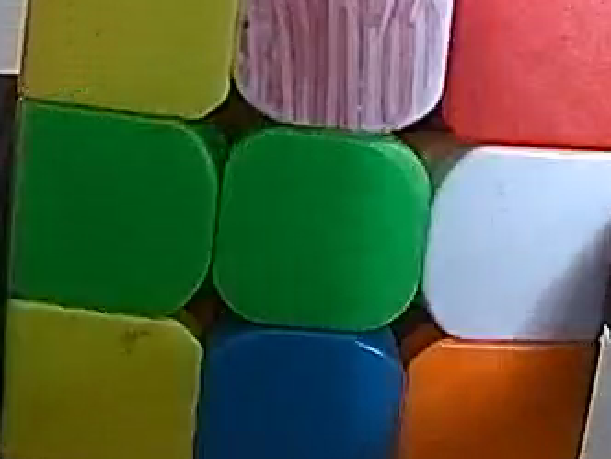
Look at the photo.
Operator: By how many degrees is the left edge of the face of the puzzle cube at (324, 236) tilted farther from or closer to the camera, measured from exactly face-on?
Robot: 7° closer
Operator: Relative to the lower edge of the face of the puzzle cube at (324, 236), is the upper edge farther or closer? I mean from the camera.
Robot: Closer
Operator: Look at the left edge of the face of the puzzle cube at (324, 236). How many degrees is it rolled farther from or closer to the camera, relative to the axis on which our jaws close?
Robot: 5° closer
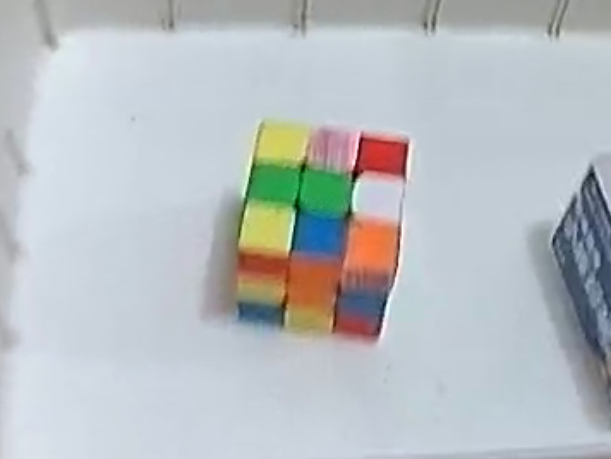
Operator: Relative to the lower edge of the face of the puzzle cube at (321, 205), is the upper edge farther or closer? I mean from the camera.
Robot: Farther
